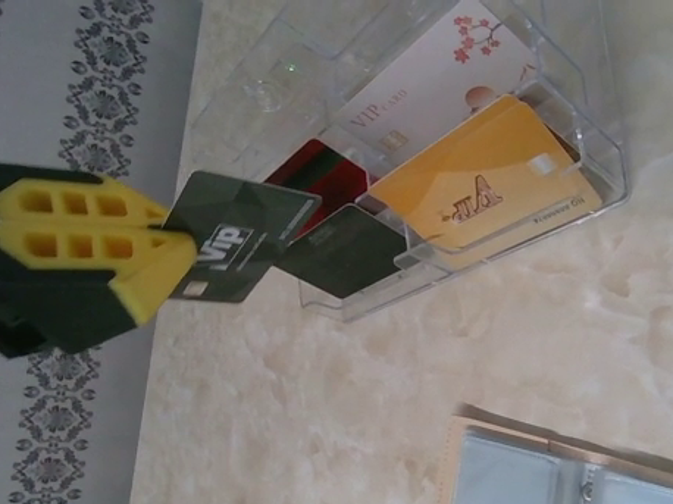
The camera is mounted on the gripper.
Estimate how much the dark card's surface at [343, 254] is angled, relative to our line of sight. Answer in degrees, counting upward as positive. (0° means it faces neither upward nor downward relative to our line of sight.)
-58
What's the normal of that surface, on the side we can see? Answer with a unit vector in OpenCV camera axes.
[-0.14, 0.83, -0.53]
